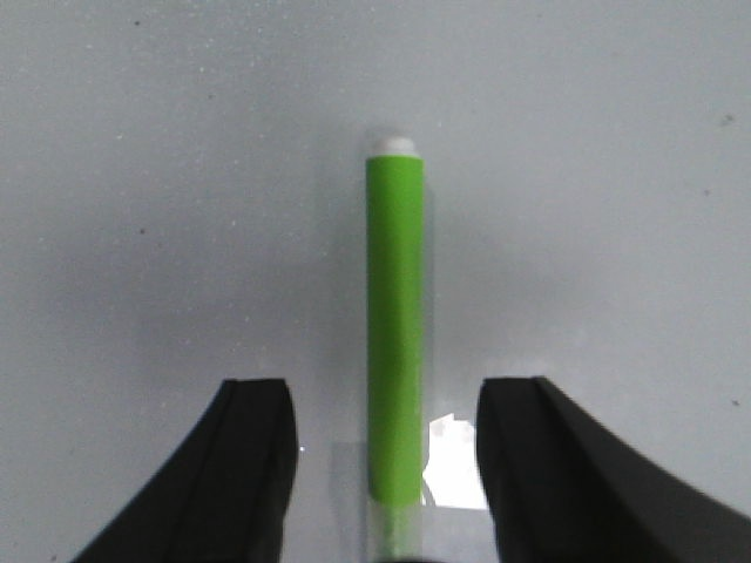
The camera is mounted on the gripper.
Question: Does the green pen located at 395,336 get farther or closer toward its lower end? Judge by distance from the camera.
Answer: Farther

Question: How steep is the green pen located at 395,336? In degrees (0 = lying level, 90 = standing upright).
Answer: 4 degrees

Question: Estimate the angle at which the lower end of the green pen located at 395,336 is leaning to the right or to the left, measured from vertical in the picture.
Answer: 0 degrees

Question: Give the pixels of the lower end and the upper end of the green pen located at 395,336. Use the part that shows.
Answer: 396,555 and 395,137

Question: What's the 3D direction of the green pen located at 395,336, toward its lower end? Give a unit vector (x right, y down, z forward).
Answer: [0.00, 0.99, 0.11]

